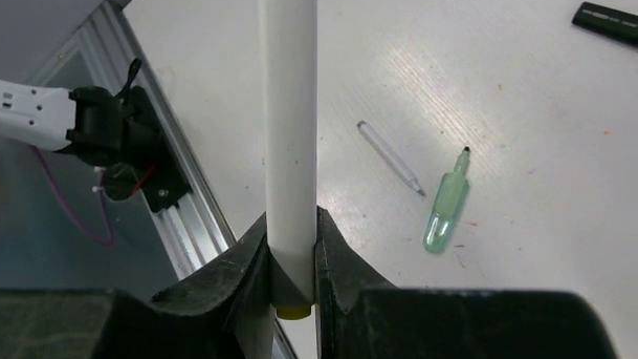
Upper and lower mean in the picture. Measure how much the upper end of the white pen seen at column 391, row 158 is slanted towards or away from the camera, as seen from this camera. 16 deg away
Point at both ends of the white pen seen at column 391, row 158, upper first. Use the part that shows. column 358, row 122 and column 425, row 196
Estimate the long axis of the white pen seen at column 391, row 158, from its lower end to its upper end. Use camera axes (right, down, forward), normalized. (-0.58, -0.74, 0.35)
